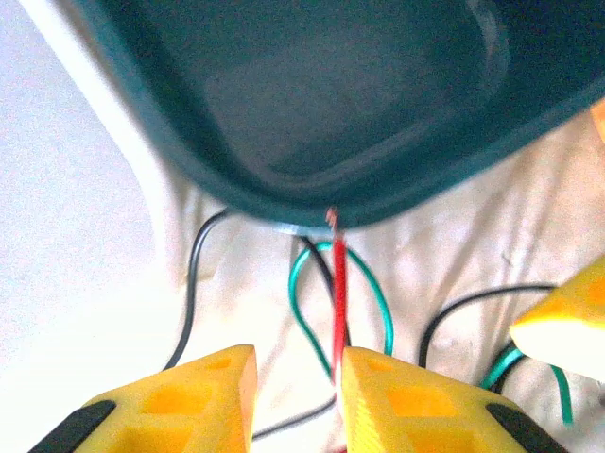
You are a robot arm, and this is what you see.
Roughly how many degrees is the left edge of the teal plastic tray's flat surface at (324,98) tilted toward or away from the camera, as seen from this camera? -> 10 deg toward
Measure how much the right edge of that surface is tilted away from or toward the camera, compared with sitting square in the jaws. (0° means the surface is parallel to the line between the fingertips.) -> 6 deg away
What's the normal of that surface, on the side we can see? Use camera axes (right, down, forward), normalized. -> [0.11, -0.03, -0.99]
